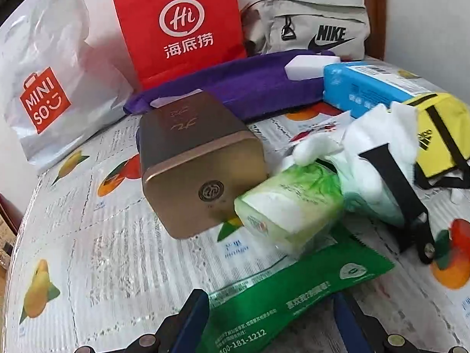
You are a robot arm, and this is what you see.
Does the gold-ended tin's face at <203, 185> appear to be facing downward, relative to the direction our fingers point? Yes
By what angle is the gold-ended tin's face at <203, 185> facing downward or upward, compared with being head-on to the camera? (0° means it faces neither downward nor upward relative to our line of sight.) Down by 33 deg
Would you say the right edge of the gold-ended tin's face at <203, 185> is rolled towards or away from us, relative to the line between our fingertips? Away
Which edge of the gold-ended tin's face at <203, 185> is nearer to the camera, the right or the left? Left
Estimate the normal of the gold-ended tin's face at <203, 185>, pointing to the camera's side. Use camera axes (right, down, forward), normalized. [0.36, 0.49, -0.79]
